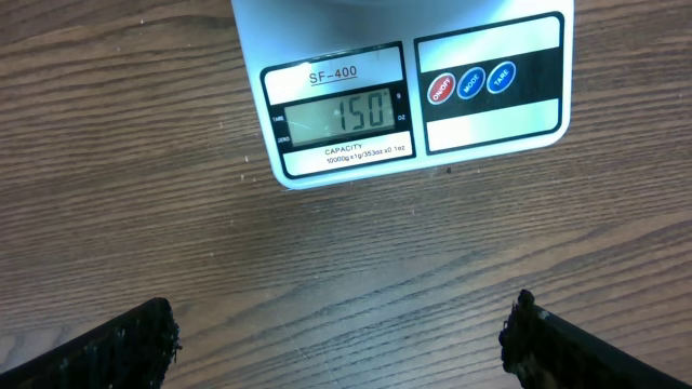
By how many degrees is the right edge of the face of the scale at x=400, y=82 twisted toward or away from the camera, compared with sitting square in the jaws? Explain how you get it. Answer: Normal (right, down, forward): [0.00, 0.33, -0.94]
Line between the fingertips: [1.00, 0.01, 0.00]
Result: 0°
